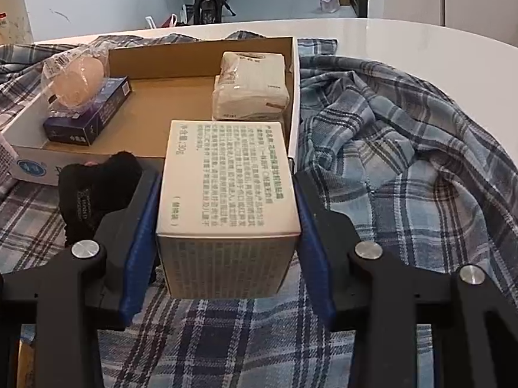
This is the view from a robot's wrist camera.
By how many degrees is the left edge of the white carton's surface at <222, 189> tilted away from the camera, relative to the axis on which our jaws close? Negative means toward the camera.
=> 0
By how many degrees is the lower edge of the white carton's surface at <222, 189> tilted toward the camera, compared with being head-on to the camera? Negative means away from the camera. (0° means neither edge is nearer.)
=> 39
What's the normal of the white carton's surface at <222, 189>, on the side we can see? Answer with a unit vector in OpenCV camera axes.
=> [0.08, -0.61, -0.78]
